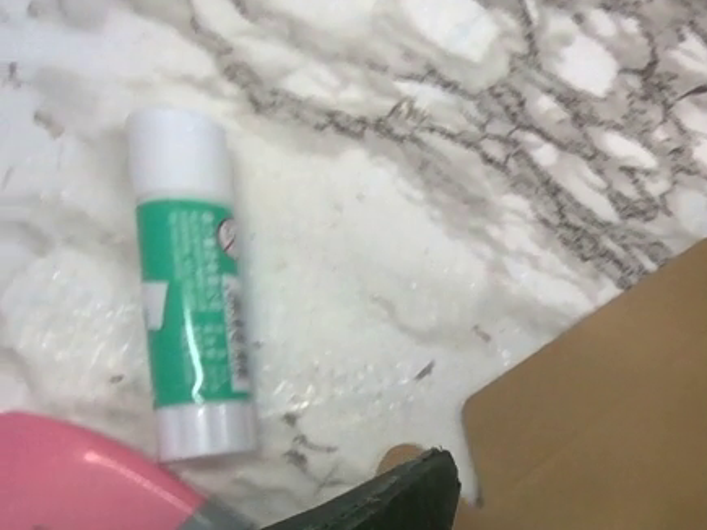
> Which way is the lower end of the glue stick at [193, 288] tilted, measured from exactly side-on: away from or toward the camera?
Toward the camera.
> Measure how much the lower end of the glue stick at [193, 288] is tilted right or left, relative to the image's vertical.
4 degrees right.
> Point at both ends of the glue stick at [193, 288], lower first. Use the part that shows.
[204, 457] and [181, 109]
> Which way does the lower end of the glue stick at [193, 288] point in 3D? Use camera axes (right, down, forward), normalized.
(0.05, 0.96, -0.27)
